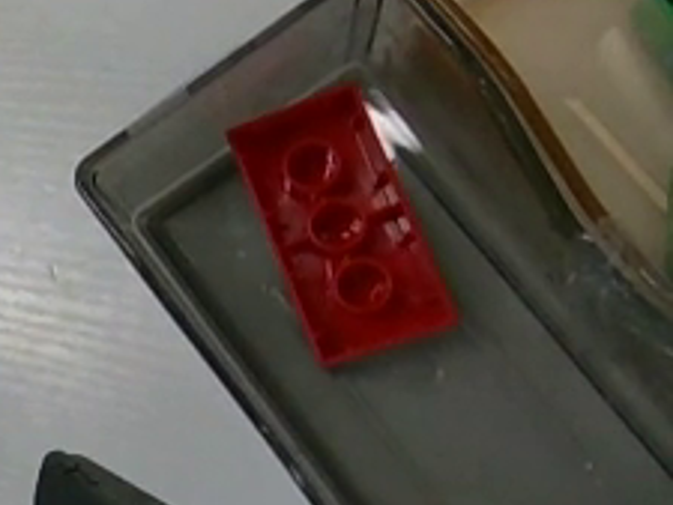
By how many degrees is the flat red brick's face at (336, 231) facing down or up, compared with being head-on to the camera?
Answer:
Up by 9°
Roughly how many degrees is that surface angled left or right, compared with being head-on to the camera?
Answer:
0°
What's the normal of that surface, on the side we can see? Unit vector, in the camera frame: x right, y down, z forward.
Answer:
x=0.00, y=-0.14, z=-0.99
